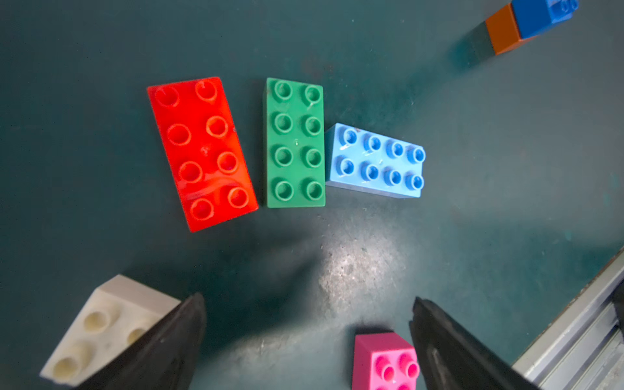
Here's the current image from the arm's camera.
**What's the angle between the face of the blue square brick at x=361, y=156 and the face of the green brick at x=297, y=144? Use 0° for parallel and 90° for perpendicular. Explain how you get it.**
Normal (right, down, forward): x=0.31, y=-0.05, z=-0.95
Other normal: x=0.26, y=-0.07, z=-0.96
Result: 3°.

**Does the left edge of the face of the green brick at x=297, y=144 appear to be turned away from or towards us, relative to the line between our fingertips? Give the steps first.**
Normal (right, down, forward): x=0.26, y=-0.07, z=-0.96
Line between the fingertips: x=1.00, y=0.00, z=0.01
Result: Towards.

